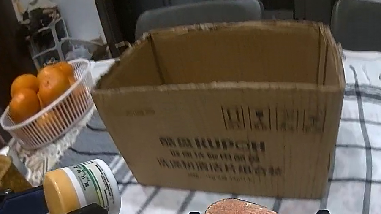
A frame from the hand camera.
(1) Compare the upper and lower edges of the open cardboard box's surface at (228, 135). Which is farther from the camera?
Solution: Lower
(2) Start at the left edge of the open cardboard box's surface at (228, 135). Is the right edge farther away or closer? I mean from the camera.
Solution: Closer
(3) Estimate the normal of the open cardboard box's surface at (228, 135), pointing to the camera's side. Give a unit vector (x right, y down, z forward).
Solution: [-0.31, 0.62, -0.72]
